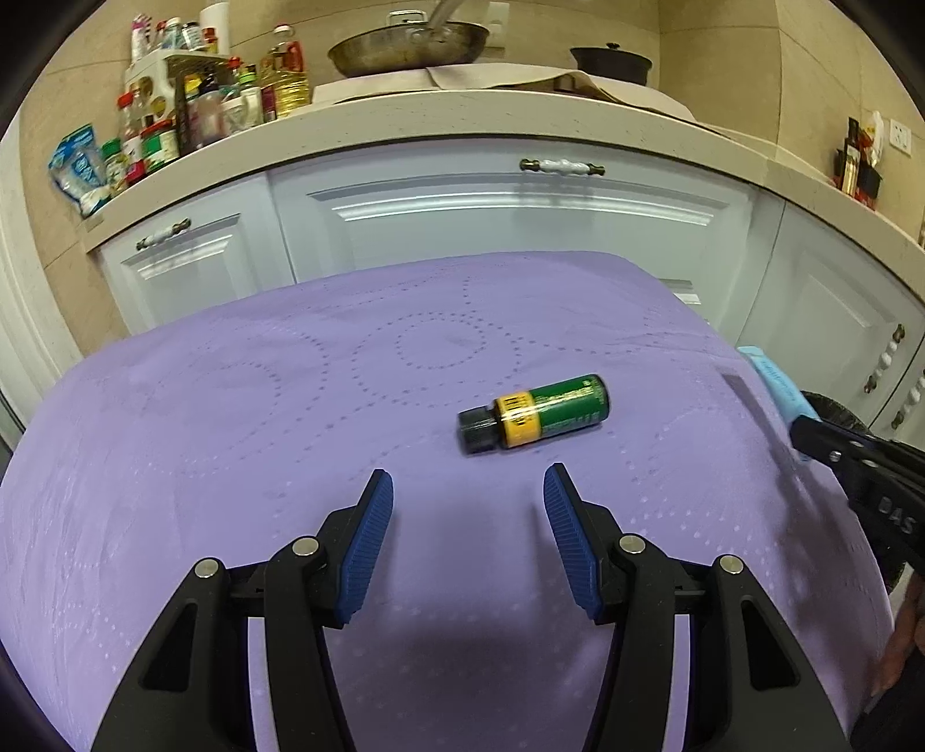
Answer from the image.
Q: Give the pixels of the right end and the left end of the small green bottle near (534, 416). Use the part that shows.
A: (607, 393) and (461, 437)
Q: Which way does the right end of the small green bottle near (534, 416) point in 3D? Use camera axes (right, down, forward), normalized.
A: [0.96, -0.28, -0.01]
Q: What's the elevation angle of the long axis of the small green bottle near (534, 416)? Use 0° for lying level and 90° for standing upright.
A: 10°
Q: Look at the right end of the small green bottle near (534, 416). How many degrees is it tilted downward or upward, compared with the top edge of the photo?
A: Up by 17°
